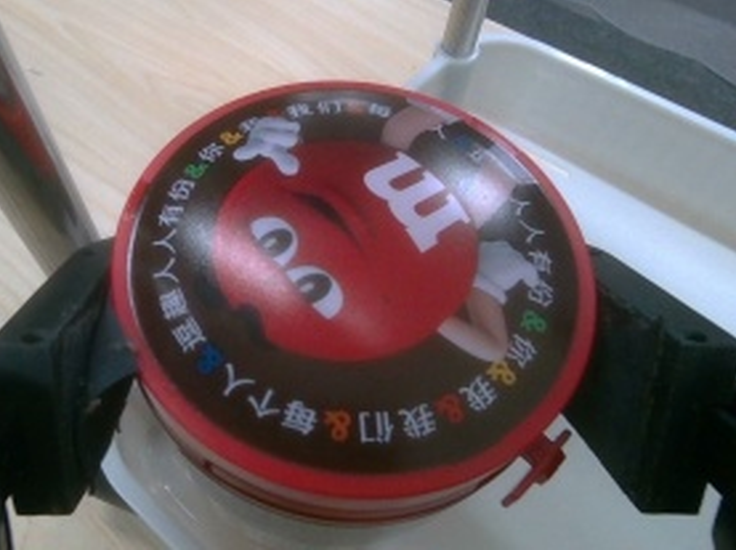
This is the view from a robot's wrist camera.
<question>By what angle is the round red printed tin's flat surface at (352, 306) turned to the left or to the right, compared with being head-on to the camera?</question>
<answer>to the right by 8°</answer>
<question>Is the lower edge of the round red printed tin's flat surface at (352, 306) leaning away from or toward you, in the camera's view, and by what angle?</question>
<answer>toward me by 23°</answer>
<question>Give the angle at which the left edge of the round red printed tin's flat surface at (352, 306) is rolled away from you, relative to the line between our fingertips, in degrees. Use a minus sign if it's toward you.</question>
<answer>-1</answer>
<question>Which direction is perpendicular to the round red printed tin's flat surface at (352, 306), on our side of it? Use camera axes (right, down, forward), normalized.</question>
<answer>(0.16, -0.44, -0.88)</answer>
